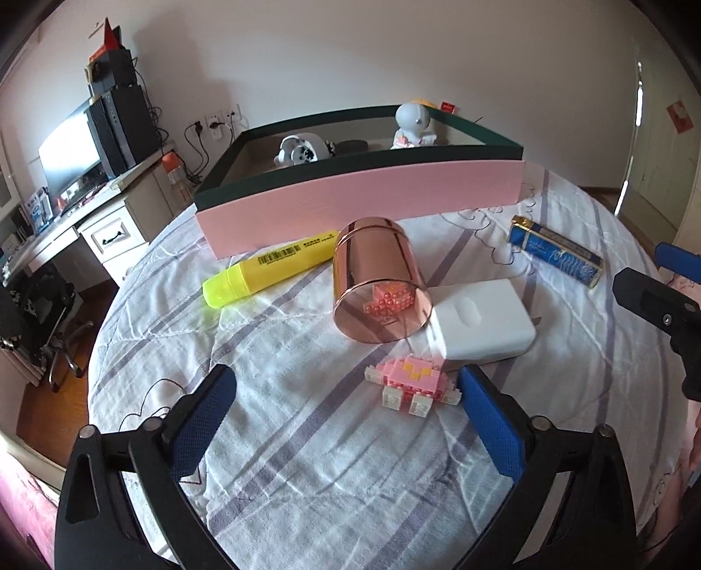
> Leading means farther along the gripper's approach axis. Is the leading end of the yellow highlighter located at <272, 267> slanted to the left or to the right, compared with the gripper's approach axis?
To the right.
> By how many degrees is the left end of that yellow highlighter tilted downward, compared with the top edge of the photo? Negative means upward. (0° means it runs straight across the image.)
23
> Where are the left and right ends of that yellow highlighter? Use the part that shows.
<204, 298> and <341, 239>
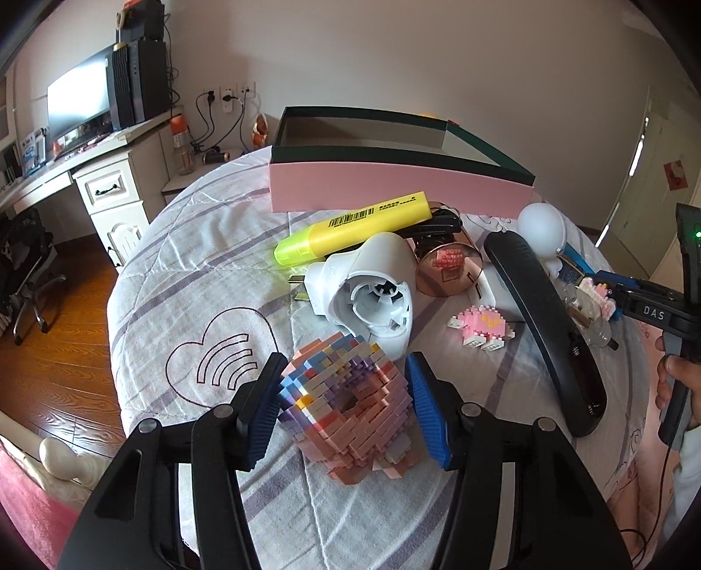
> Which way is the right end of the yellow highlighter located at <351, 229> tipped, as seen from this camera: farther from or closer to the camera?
Closer to the camera.
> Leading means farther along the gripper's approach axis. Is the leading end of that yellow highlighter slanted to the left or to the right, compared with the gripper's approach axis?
To the left.
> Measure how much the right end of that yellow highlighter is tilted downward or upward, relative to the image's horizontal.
Upward by 21 deg.
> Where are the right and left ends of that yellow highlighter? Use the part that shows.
<428, 202> and <275, 259>
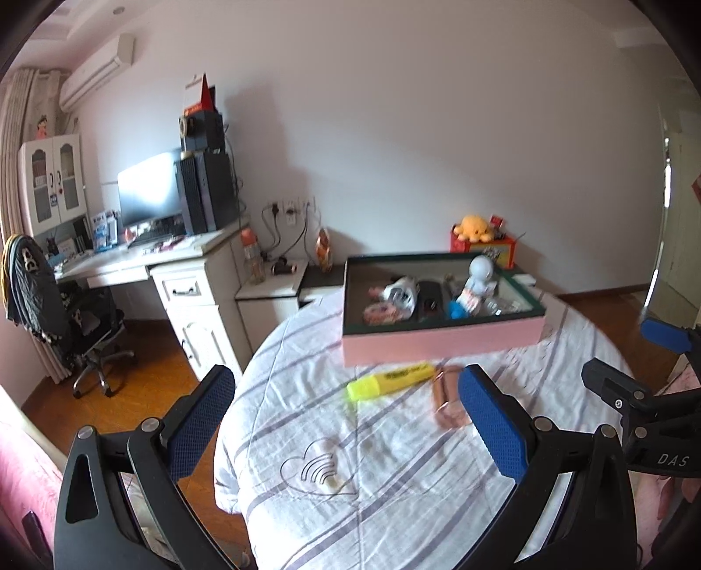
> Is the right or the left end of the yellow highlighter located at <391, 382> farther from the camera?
The right end.
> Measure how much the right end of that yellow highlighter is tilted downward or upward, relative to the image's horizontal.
Upward by 17 deg.
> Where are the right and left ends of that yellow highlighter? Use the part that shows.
<436, 367> and <345, 394>
